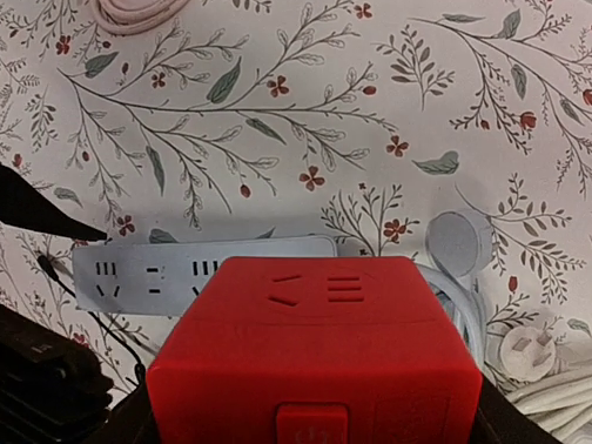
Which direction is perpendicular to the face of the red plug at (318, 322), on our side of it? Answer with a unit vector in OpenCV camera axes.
[-0.01, -0.97, -0.25]
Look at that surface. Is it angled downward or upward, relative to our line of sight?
up
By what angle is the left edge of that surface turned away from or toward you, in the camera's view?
0 deg
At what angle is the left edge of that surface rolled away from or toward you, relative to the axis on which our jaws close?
toward by 1 deg
